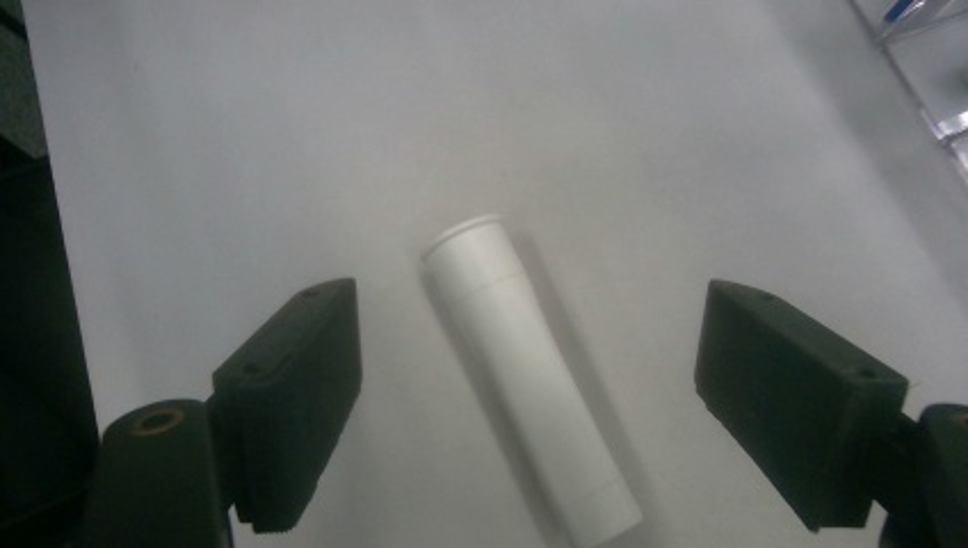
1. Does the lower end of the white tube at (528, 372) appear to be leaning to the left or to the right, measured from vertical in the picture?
Right.
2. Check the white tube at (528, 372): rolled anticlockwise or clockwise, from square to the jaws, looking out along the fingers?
Anticlockwise.
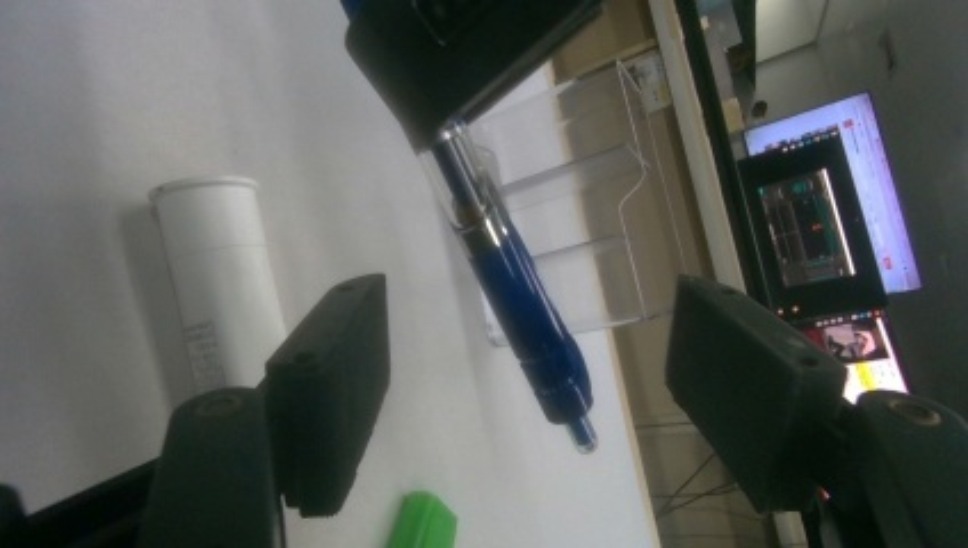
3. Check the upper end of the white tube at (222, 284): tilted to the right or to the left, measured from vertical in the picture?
Left.
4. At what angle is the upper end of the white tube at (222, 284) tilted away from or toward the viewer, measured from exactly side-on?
0 degrees.
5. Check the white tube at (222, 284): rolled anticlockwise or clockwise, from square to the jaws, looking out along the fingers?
Anticlockwise.
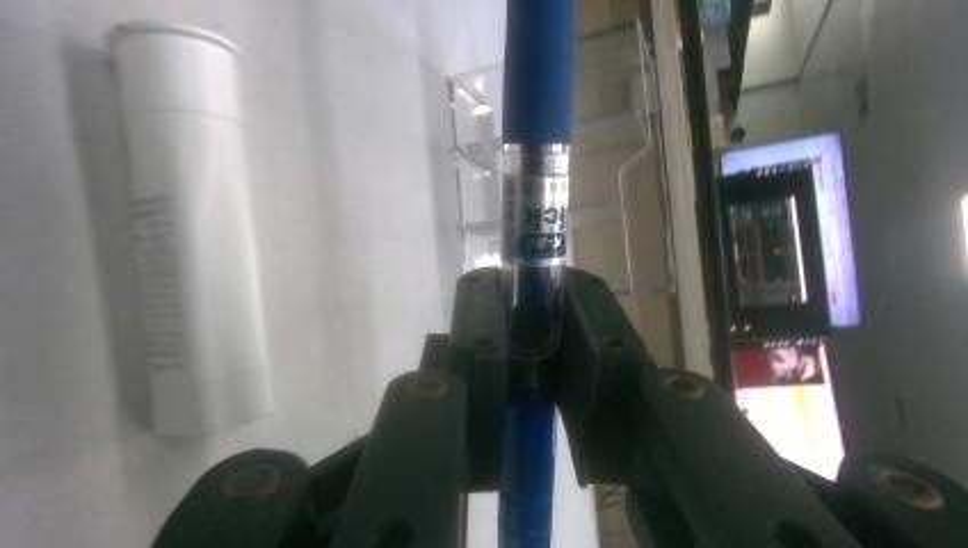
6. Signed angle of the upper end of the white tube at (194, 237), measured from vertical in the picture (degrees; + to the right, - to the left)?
-5
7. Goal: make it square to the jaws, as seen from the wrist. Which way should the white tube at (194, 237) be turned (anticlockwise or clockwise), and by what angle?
Turn it 3 degrees clockwise.
